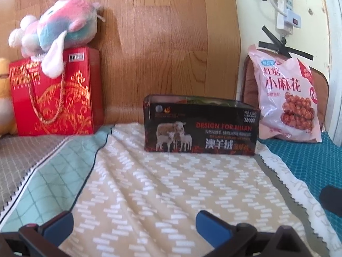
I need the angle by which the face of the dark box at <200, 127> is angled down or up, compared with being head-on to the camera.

15° down

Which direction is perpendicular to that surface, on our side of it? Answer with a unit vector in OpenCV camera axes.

x=0.05, y=0.26, z=-0.96

